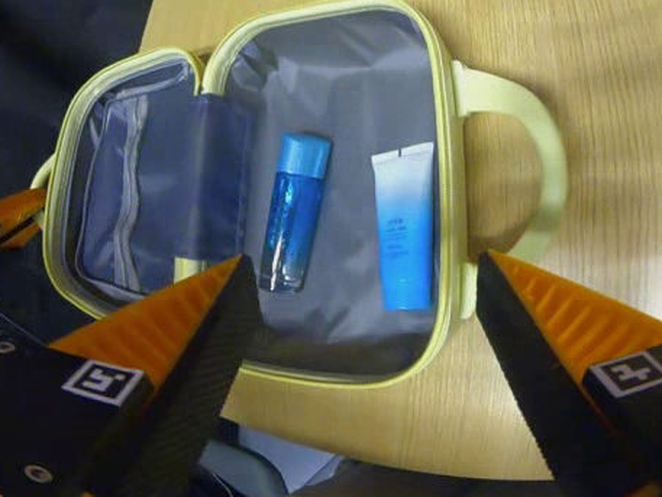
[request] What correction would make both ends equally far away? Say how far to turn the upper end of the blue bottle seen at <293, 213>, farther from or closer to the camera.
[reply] Turn it 5 deg farther from the camera
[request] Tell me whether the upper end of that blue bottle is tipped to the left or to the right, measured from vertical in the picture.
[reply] Right
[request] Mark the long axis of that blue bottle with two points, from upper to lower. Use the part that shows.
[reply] <309, 134> and <278, 292>
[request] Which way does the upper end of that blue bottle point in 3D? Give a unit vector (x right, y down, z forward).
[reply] [0.16, -0.97, -0.15]
